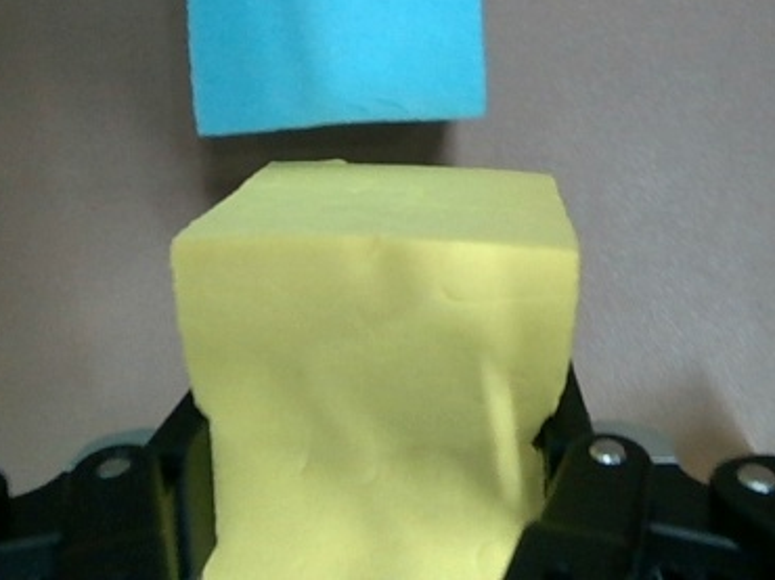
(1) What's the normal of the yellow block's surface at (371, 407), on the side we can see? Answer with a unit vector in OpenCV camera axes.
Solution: [-0.06, 0.40, -0.92]
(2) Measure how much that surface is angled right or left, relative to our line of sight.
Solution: left by 5 degrees
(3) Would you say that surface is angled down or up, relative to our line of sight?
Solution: down
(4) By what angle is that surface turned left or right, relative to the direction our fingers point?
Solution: 0 degrees
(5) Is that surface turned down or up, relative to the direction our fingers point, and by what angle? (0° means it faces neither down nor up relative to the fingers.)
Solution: down by 2 degrees
